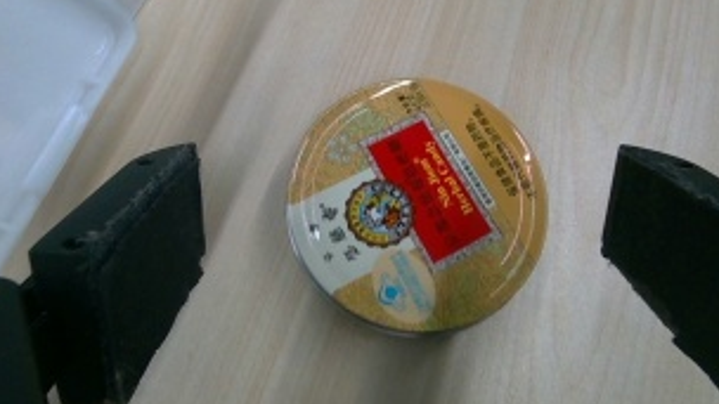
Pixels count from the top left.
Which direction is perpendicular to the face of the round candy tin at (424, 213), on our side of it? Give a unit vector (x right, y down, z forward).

[0.03, -0.26, -0.96]

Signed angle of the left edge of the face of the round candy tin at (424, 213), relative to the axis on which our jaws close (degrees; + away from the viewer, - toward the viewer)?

-2

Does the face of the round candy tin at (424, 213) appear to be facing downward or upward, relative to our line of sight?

upward

